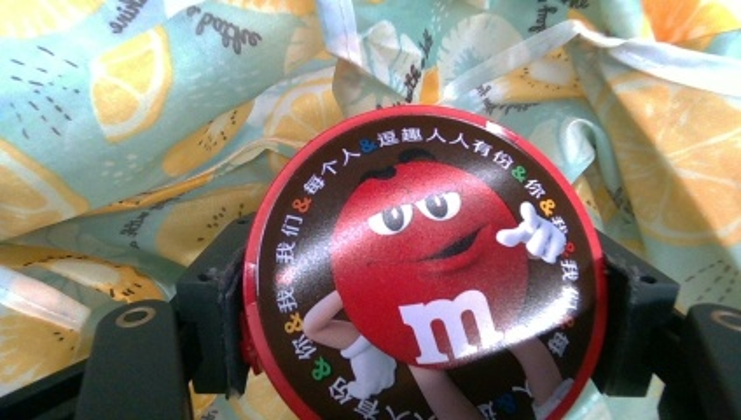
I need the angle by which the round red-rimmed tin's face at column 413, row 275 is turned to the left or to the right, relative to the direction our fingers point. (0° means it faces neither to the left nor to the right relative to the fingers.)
To the right by 2°.
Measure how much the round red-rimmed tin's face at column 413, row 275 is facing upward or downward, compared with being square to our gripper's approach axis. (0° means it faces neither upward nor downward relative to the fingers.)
Upward by 28°.
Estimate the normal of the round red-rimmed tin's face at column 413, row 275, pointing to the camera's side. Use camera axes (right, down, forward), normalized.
x=0.04, y=-0.18, z=-0.98
